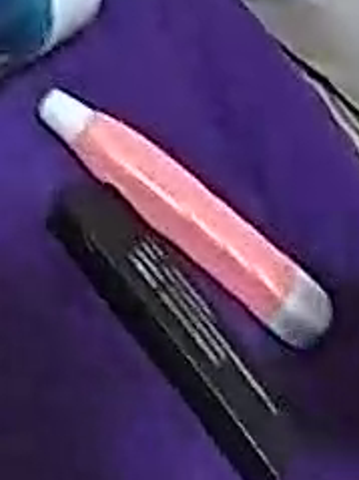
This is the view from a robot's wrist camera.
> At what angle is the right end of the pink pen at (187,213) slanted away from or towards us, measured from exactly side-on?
Away by 4°
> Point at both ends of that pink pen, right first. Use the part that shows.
(324,336) and (43,96)
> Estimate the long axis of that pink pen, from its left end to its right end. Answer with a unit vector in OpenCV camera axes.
x=0.78, y=0.62, z=0.08
